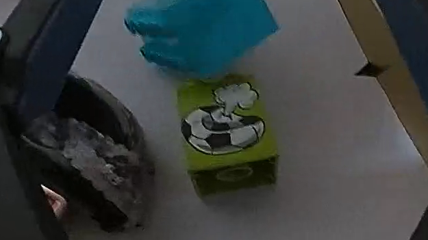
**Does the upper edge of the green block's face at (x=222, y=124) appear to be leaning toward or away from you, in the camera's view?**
Away from me

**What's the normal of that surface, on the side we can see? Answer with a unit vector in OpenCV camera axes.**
x=-0.06, y=-0.49, z=-0.87

